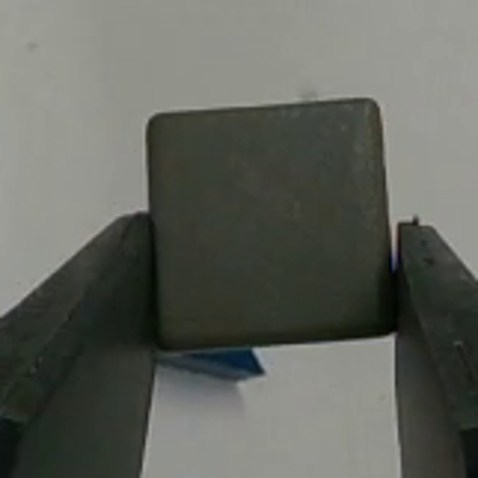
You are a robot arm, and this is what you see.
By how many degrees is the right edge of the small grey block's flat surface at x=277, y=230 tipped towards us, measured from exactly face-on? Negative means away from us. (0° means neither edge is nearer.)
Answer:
2
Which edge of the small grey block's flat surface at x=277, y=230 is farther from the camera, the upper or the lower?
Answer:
upper
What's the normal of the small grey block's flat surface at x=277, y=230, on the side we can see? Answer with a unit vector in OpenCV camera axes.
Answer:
x=-0.06, y=-0.14, z=-0.99
